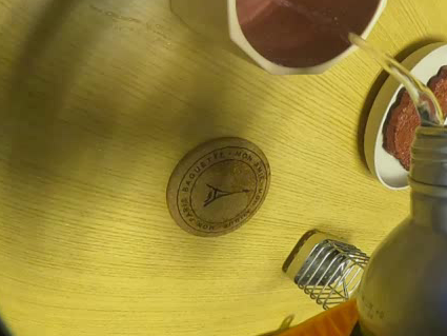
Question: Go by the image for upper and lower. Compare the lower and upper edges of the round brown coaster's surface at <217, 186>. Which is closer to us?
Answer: Upper.

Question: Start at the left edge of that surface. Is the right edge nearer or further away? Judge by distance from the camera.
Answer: Further away.

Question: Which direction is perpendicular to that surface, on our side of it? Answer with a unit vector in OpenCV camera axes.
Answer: x=0.45, y=0.43, z=-0.79

